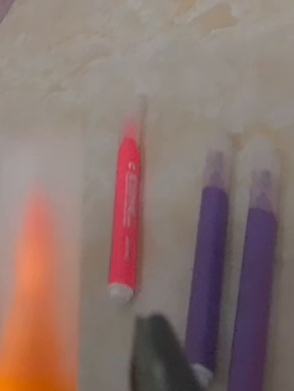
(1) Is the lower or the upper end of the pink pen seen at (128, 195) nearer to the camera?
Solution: lower
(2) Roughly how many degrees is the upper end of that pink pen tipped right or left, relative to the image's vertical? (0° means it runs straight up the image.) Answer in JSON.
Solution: {"direction": "right", "degrees": 3}
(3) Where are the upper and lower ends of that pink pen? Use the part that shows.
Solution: (134, 96) and (121, 302)
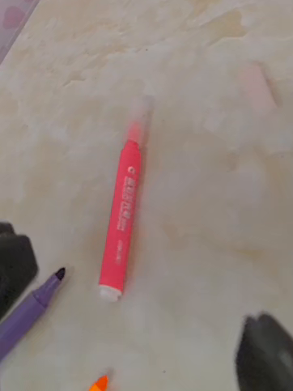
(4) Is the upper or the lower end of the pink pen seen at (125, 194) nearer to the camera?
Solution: lower
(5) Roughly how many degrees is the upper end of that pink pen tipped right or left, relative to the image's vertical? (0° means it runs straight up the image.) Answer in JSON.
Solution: {"direction": "right", "degrees": 9}
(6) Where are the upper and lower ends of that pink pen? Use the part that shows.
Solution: (141, 95) and (108, 300)
